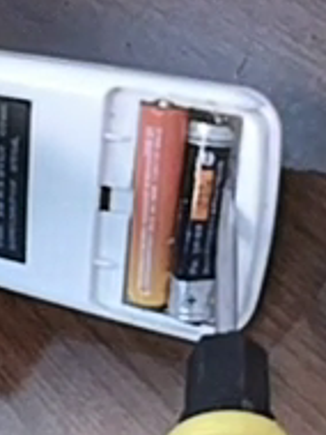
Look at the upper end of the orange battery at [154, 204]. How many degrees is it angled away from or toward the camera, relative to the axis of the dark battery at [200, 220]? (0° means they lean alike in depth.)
0 degrees

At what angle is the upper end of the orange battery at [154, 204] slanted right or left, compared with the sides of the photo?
Right by 5 degrees

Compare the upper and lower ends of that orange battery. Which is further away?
The lower end

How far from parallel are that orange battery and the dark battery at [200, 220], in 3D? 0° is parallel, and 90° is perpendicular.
1 degree

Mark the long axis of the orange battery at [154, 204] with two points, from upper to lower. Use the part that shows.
[163, 102] and [145, 307]

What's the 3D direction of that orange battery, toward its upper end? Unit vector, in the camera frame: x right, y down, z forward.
(0.09, -0.95, -0.29)

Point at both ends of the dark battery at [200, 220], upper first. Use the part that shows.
[212, 118] and [188, 323]

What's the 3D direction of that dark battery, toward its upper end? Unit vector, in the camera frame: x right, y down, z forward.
(0.10, -0.95, -0.30)

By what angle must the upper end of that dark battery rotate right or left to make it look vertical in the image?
Turn it left by 7 degrees

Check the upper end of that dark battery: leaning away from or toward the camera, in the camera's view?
Toward the camera

